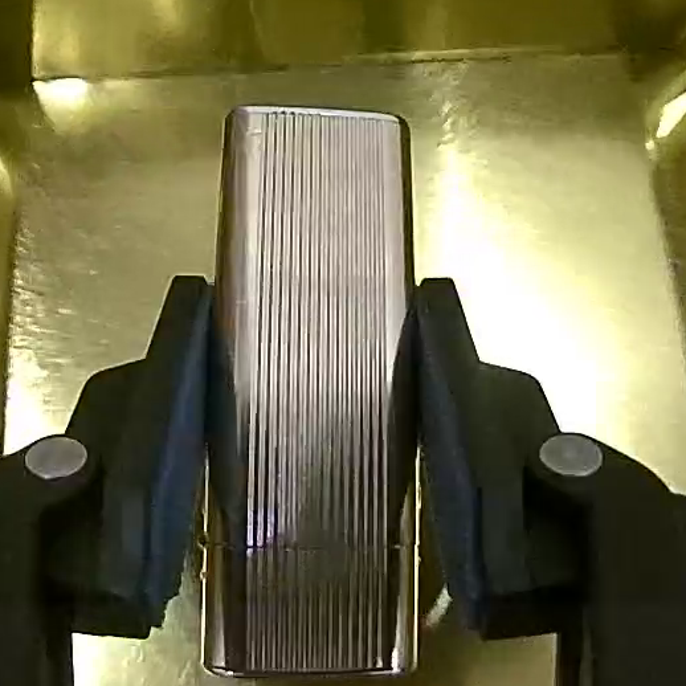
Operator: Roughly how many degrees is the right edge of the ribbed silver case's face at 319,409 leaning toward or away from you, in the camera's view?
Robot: away from me by 2°
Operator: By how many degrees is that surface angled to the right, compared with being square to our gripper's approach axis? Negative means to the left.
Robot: 1
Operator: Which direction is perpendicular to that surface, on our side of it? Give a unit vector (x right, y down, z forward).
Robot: (0.06, -0.11, -0.99)
